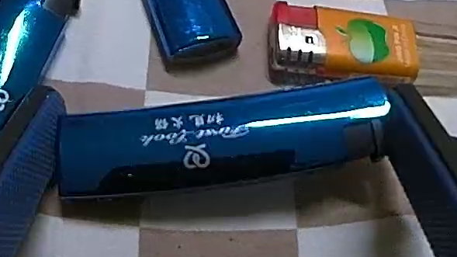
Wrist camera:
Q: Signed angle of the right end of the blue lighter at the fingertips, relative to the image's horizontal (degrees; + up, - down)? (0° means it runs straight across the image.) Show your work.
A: Ends: right [390, 104]; left [55, 164]
Result: 10
